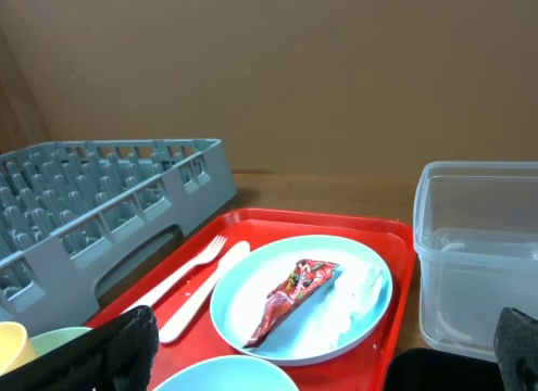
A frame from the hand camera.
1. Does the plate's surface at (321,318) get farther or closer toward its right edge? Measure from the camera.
Closer.
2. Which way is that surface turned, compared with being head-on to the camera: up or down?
Up.
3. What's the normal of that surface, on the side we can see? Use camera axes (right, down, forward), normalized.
x=-0.18, y=-0.89, z=-0.43
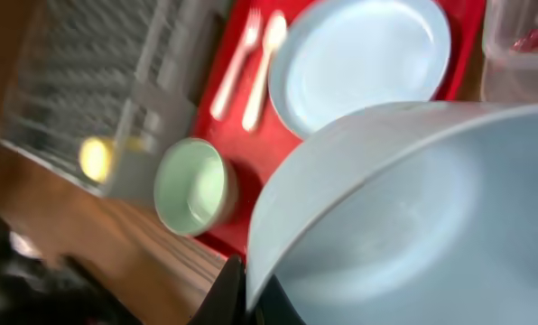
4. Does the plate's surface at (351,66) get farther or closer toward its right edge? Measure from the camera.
Closer.
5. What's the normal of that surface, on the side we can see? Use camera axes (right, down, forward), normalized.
x=-0.49, y=-0.19, z=-0.85
